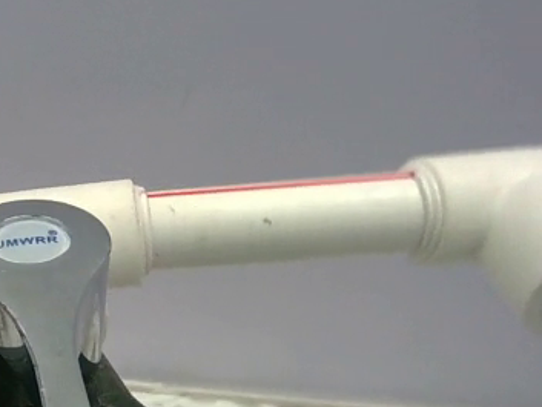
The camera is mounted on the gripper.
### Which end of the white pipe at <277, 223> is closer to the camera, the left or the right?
left

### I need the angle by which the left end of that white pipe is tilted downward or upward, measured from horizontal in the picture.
4 deg down

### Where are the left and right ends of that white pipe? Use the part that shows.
<150, 232> and <422, 213>

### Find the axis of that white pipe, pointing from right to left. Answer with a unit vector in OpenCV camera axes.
x=-0.95, y=0.05, z=-0.31

